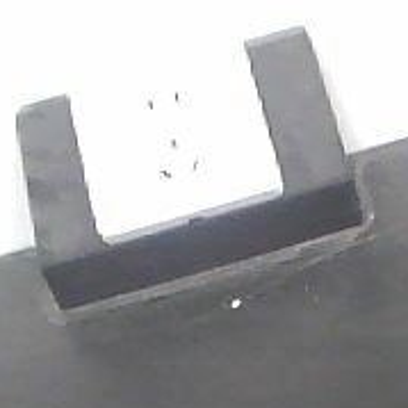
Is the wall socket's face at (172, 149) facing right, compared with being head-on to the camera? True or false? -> false
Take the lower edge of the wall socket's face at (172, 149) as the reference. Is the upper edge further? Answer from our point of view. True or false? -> true
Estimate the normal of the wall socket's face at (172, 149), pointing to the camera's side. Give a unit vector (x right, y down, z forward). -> x=-0.27, y=-0.56, z=-0.79
